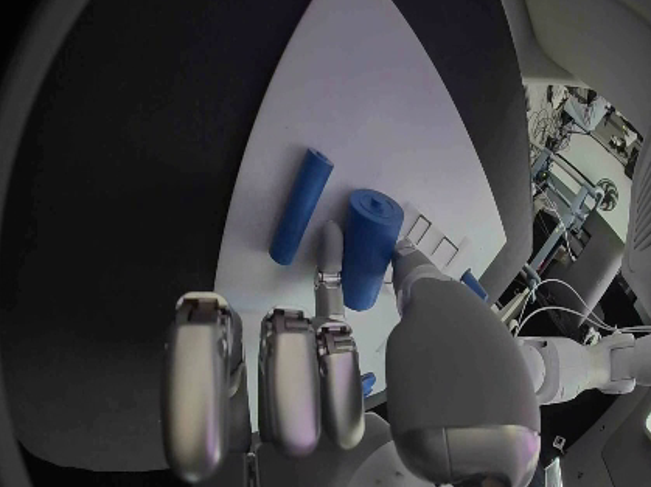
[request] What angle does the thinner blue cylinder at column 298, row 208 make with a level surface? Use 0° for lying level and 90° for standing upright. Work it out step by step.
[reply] Ends: upper column 321, row 153; lower column 279, row 263
Axis, lower to upper (right, down, forward): x=0.45, y=-0.80, z=-0.40
Up: x=0.38, y=0.54, z=-0.75
Result: 2°
